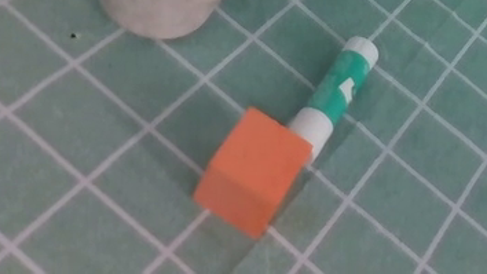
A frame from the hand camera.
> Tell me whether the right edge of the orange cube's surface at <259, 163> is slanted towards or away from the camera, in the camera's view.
Away.
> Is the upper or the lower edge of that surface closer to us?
The lower edge.
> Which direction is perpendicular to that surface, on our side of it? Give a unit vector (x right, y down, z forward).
[0.32, -0.36, -0.88]
